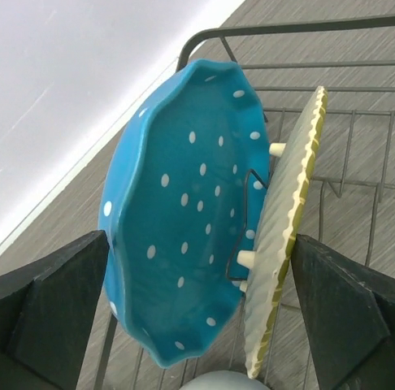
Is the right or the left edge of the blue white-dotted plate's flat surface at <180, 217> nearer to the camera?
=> the left edge
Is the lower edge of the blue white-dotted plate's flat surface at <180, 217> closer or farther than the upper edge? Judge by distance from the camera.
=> farther
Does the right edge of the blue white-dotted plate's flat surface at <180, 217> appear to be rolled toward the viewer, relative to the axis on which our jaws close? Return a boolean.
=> false
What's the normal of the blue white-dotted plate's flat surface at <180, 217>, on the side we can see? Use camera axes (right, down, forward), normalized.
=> [0.85, 0.12, -0.52]
